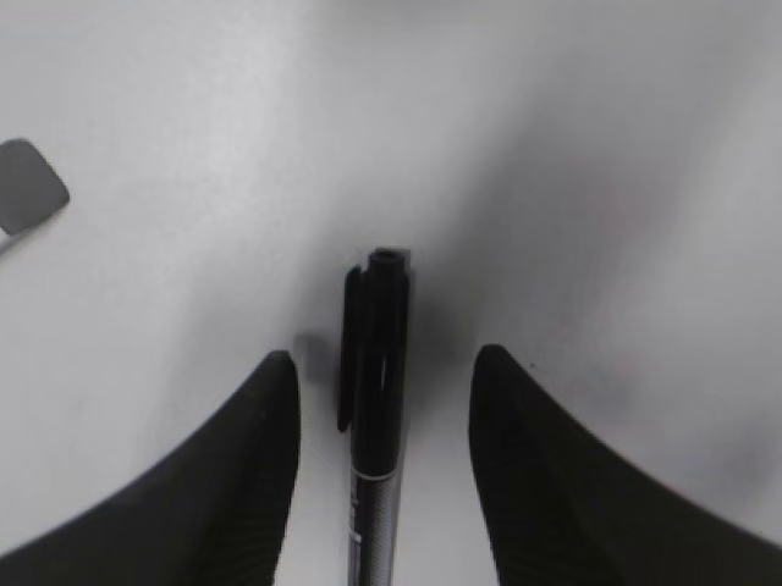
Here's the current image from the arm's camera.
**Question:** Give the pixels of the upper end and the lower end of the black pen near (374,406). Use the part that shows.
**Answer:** (375,249) and (372,585)

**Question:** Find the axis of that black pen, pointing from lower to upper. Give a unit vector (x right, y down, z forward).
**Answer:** [0.01, -0.94, -0.33]

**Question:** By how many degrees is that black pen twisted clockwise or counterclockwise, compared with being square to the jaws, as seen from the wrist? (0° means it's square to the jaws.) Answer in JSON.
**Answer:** {"direction": "clockwise", "degrees": 1}

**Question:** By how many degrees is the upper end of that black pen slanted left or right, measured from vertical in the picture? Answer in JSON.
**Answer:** {"direction": "none", "degrees": 0}

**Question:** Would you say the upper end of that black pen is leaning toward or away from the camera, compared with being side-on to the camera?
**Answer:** Toward

